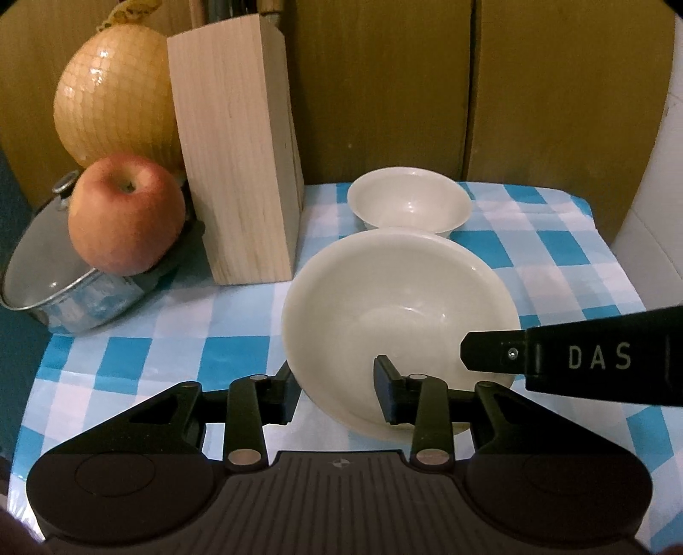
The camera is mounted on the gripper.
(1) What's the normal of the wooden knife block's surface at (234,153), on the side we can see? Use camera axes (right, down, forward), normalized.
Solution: x=0.04, y=0.56, z=-0.83
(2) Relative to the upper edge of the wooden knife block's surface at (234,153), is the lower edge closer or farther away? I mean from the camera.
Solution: Farther away
